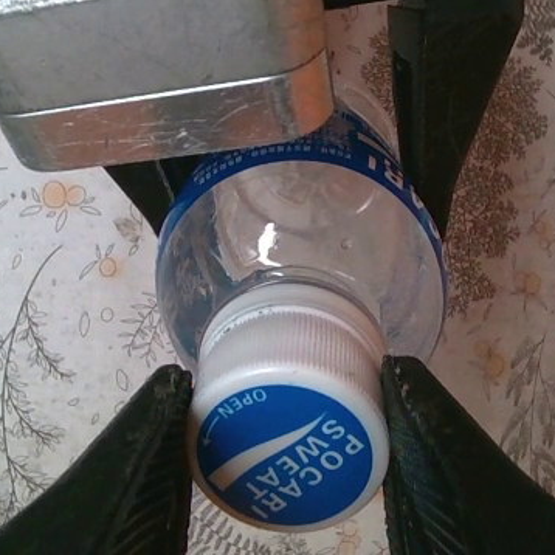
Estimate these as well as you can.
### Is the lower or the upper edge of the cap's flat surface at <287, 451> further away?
lower

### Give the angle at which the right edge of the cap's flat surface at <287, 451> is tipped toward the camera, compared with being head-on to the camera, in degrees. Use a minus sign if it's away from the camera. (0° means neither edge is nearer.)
7

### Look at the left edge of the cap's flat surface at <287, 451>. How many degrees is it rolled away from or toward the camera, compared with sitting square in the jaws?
6° away

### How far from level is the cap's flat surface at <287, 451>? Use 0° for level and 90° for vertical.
26°

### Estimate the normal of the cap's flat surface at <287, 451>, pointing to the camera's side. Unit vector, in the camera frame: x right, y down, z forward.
[-0.10, 0.46, -0.88]

